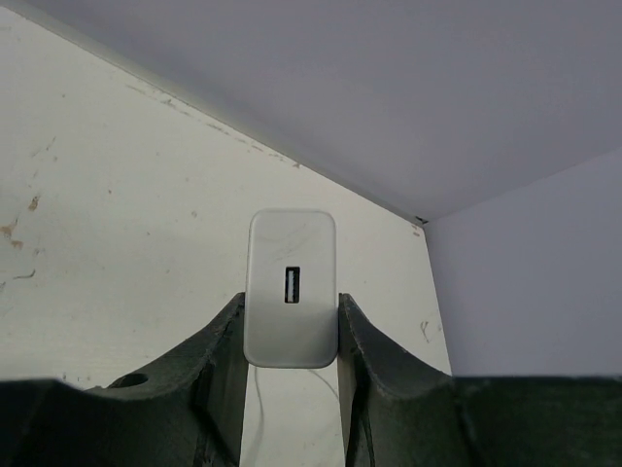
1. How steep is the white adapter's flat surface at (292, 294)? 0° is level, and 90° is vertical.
47 degrees
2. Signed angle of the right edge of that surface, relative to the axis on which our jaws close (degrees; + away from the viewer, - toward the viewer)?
2
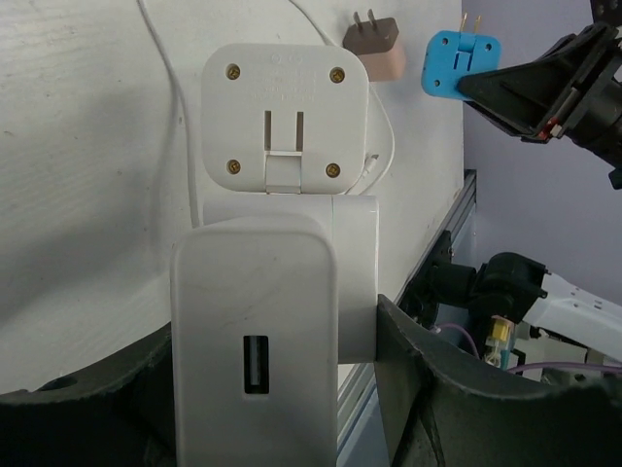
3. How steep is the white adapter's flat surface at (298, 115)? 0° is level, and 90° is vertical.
56 degrees
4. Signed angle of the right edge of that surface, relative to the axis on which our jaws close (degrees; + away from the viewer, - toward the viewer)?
-1
